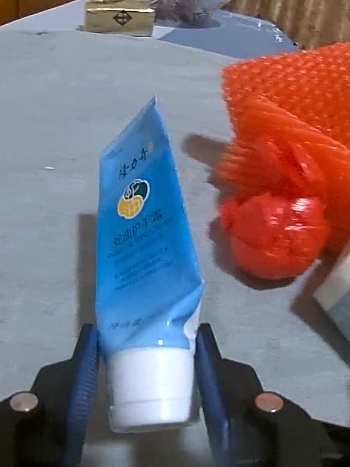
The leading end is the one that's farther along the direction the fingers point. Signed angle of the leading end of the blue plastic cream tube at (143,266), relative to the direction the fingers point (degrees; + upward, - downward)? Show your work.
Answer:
Ends: upper (133,100); lower (153,430)
Axis, lower to upper (right, down, forward): (-0.10, -0.78, 0.61)
Fingers: (-0.09, -0.23, 0.97)
Result: 39
